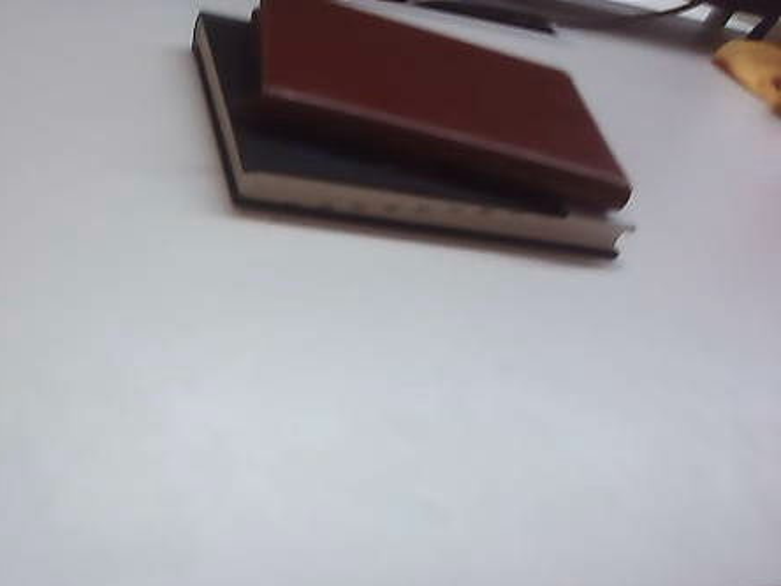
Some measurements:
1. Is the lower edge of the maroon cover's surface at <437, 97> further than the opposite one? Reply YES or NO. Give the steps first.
Normal (right, down, forward): [0.38, -0.73, -0.56]
Result: NO
